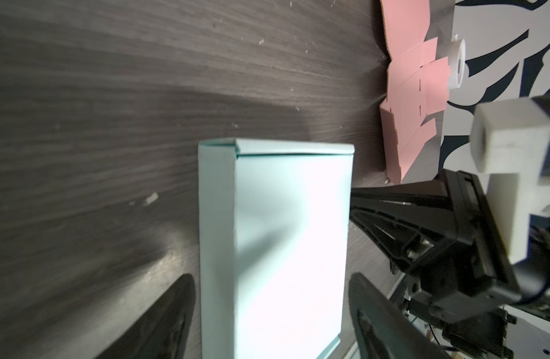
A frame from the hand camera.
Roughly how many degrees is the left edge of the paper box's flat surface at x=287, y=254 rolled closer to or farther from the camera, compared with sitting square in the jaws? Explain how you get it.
Normal (right, down, forward): [0.66, 0.14, -0.74]
Line between the fingertips: [1.00, 0.00, 0.04]
Result: 39° closer

